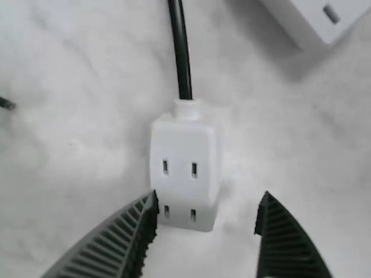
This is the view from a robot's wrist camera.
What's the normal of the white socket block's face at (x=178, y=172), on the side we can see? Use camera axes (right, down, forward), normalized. x=-0.27, y=0.35, z=-0.90
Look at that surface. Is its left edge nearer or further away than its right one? Further away
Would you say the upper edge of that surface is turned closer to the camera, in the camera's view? Yes
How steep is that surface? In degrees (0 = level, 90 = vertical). 19°
